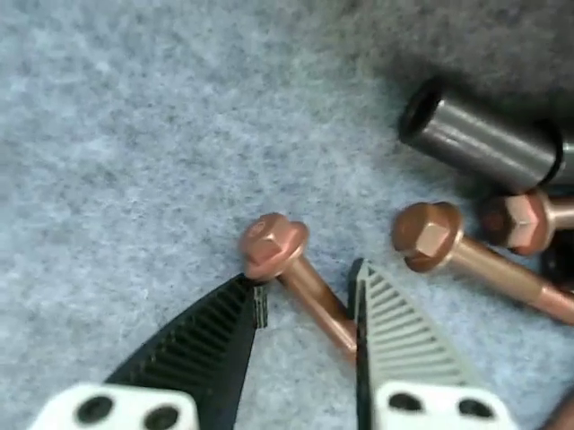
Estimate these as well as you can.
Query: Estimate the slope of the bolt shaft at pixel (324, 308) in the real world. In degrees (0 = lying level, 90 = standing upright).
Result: 4 degrees
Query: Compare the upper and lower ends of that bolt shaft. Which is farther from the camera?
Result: the lower end
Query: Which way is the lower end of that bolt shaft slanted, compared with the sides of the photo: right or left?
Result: right
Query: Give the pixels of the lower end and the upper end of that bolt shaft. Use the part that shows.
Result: (360, 357) and (290, 261)
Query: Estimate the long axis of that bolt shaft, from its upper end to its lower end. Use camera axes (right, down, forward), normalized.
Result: (0.56, 0.79, 0.24)
